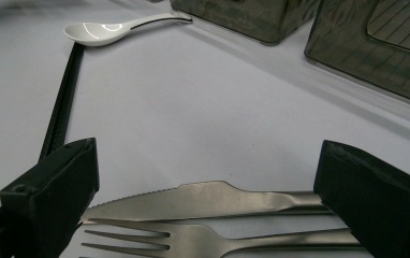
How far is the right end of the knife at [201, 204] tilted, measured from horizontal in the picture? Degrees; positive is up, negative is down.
2
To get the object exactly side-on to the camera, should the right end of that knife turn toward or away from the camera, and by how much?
Turn it away from the camera by 4 deg.
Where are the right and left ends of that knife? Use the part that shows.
[328, 199] and [82, 208]
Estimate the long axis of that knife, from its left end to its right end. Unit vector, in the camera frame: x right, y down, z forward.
[1.00, -0.07, -0.02]
